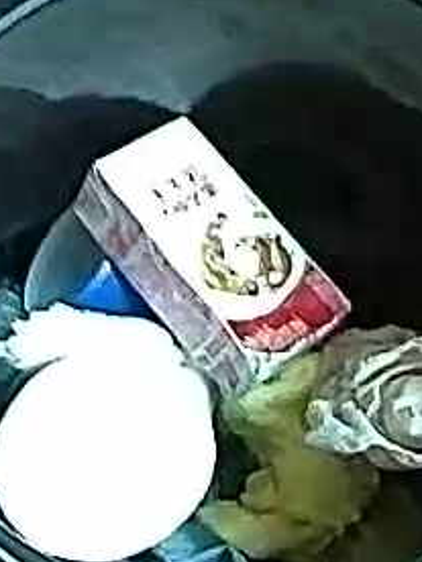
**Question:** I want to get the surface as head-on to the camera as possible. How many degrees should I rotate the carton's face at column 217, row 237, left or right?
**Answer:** Turn it left by 18 degrees.

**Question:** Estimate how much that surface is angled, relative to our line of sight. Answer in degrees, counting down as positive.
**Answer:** -28

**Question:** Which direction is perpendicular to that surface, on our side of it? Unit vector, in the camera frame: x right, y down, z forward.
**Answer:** (0.27, -0.42, -0.87)

